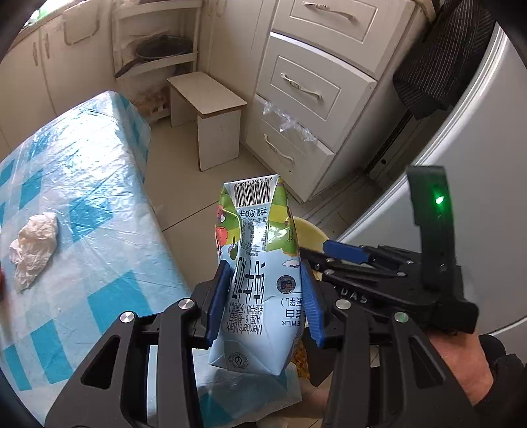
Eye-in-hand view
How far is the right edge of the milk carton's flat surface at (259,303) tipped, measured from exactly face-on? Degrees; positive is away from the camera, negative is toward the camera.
-8
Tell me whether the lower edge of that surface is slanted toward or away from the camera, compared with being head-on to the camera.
toward
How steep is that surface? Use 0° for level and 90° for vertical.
16°
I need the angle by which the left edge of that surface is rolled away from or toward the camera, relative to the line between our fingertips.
away by 8°
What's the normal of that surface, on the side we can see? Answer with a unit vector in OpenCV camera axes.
[-0.11, -0.55, -0.83]
